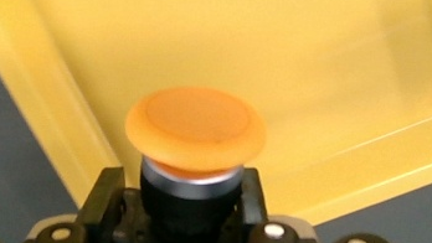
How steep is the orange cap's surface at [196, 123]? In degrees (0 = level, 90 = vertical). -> 84°
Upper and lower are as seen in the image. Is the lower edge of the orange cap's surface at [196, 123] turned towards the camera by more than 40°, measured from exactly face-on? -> yes
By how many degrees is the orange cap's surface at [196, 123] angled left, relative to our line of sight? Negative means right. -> -6
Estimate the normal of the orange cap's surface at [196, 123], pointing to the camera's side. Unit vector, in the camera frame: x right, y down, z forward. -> x=0.08, y=-0.81, z=-0.58
